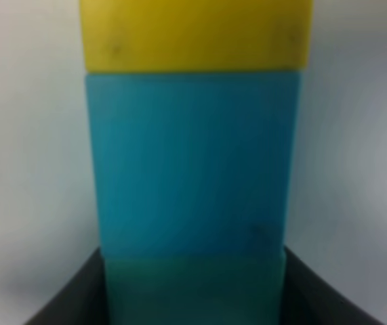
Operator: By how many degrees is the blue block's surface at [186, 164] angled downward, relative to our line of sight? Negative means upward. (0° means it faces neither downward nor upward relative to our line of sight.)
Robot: 20
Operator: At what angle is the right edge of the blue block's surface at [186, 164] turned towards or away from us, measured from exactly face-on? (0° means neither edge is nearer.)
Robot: away from us by 2 degrees
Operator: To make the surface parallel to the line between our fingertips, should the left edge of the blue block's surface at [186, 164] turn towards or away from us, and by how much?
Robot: turn it towards us by 1 degree
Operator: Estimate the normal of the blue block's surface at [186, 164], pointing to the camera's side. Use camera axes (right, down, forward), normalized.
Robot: (0.05, 0.34, -0.94)
